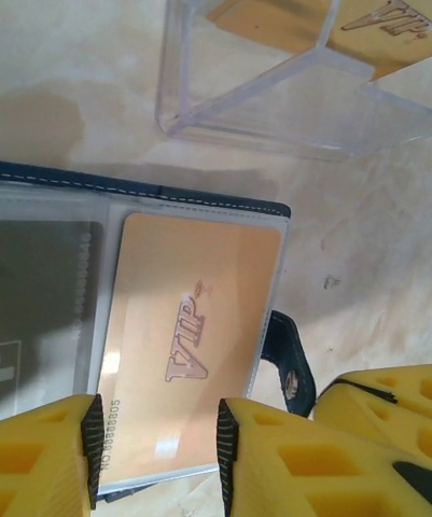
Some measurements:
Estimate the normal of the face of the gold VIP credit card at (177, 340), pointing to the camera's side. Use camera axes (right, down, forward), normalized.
(0.59, 0.30, -0.75)
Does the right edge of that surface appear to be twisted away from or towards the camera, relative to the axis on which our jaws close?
away
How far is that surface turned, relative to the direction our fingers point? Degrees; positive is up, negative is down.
6
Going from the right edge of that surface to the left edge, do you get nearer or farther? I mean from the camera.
nearer
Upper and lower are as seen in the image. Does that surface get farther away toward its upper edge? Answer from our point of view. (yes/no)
no
